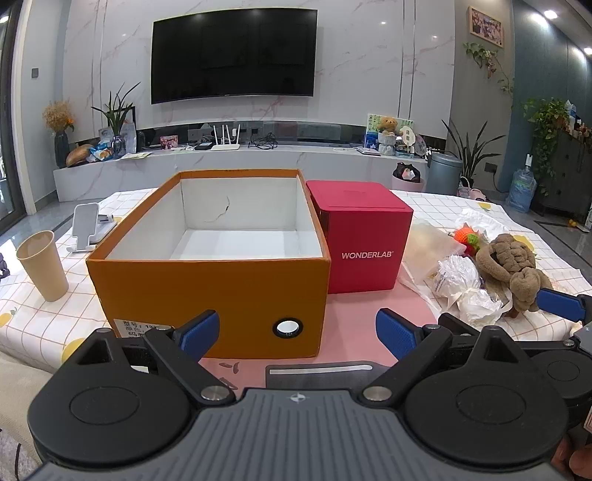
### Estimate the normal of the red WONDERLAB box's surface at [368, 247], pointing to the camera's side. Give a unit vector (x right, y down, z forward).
x=0.11, y=0.50, z=-0.86

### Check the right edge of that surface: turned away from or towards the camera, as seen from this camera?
away

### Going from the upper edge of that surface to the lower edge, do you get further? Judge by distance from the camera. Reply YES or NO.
YES

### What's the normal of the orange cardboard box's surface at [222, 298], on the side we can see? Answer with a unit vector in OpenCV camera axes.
x=0.07, y=0.47, z=-0.88

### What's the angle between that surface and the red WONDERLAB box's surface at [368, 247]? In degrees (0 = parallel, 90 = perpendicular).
3°

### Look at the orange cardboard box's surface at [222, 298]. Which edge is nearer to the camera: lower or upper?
upper

